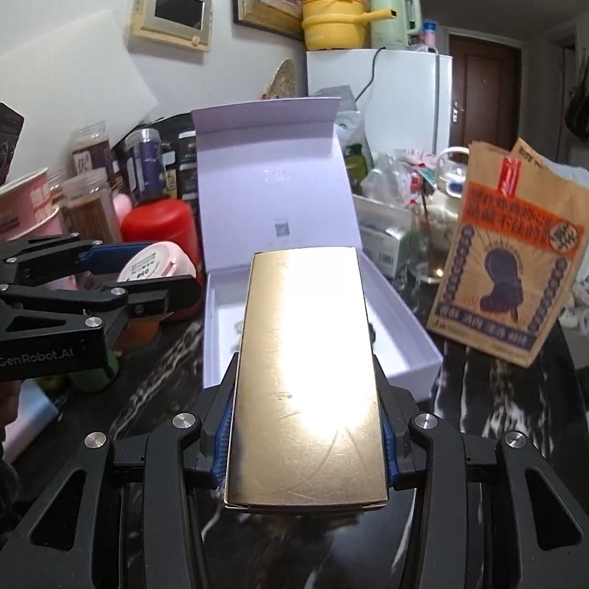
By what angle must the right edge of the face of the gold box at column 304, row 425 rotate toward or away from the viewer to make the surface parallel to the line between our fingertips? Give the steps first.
Normal (right, down, forward): x=-0.07, y=-0.66, z=-0.75
Line between the fingertips: x=1.00, y=0.00, z=-0.03
Result: turn it away from the viewer by 2 degrees
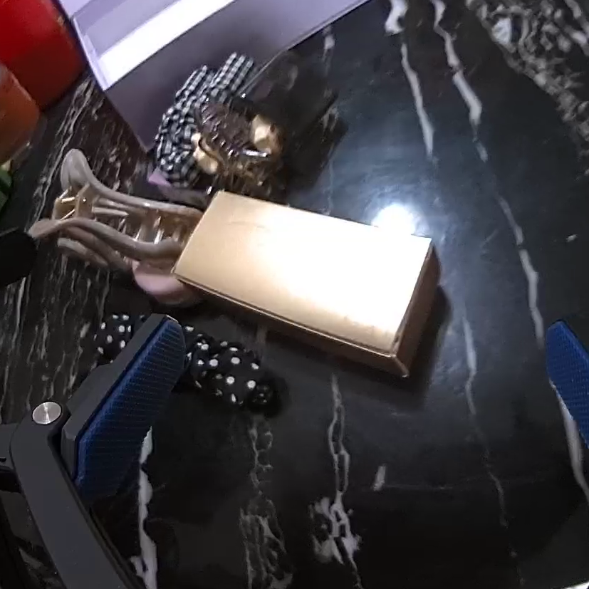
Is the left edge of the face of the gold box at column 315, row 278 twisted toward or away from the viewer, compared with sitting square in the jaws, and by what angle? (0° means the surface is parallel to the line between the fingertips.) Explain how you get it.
Normal (right, down, forward): x=-0.37, y=-0.35, z=-0.86
Line between the fingertips: x=0.99, y=0.02, z=-0.16
Result: away by 14 degrees
